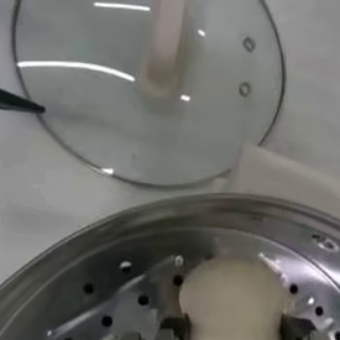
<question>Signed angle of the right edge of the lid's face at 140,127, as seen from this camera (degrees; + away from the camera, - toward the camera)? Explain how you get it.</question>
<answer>Normal (right, down, forward): (0.15, -0.26, -0.95)
Result: 5</answer>
